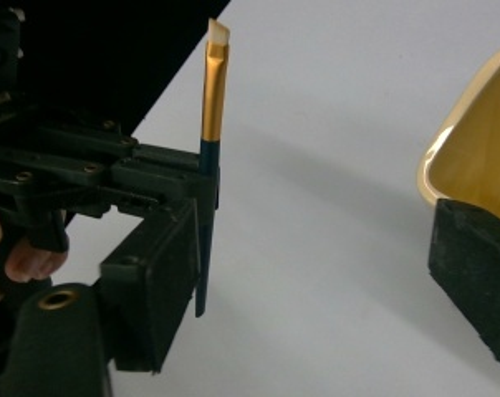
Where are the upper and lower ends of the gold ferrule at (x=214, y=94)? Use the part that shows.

(x=218, y=43) and (x=210, y=141)

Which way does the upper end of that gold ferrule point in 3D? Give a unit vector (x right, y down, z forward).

[0.13, -0.83, -0.54]

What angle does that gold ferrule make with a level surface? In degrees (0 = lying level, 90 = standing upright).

39 degrees

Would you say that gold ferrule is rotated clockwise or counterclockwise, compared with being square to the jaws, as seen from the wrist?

Clockwise

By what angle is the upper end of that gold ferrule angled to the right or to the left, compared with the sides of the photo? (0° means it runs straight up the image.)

5 degrees to the right

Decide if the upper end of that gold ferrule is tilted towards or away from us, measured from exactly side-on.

Towards us

